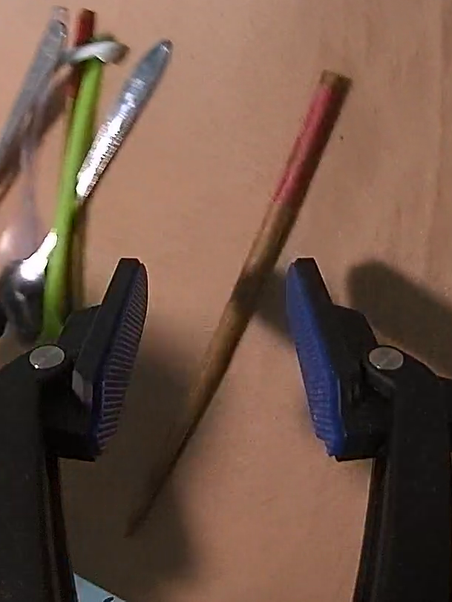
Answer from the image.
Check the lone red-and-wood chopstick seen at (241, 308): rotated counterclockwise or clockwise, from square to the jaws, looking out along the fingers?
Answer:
CW.
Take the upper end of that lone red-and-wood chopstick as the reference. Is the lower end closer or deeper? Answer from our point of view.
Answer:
Deeper.
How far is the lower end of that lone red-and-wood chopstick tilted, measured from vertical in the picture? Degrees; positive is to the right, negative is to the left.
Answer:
-24
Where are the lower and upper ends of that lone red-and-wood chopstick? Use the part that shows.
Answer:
(132, 533) and (335, 71)
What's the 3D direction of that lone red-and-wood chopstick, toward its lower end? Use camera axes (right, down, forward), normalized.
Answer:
(-0.36, 0.88, 0.31)
